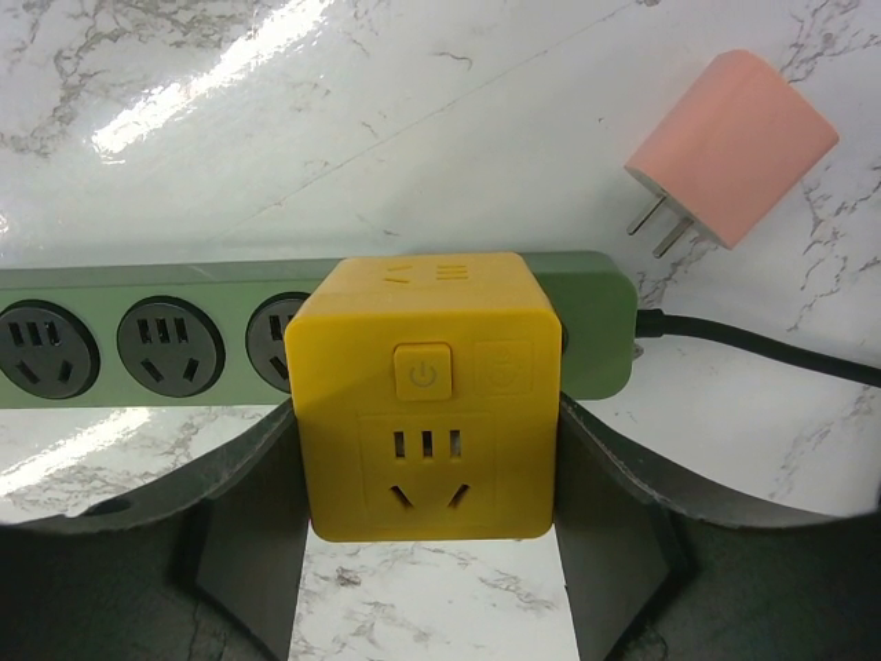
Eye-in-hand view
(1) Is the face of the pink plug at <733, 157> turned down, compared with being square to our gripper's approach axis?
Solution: no
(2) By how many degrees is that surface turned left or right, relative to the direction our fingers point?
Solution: left by 6 degrees
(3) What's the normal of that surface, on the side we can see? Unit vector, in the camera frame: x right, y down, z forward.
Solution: x=-0.08, y=0.31, z=-0.95
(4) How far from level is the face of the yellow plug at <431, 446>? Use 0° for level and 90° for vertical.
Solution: 3 degrees
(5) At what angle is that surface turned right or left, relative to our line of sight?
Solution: left by 1 degree
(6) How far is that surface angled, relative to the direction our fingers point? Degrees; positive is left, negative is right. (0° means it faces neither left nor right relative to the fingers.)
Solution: 1
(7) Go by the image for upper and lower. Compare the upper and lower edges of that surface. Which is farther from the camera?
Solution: the lower edge
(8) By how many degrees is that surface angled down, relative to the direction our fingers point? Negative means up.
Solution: -32
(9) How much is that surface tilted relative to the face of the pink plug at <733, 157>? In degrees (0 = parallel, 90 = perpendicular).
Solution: 4 degrees
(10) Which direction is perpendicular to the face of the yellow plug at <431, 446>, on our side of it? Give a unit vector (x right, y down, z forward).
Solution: x=-0.01, y=0.31, z=-0.95
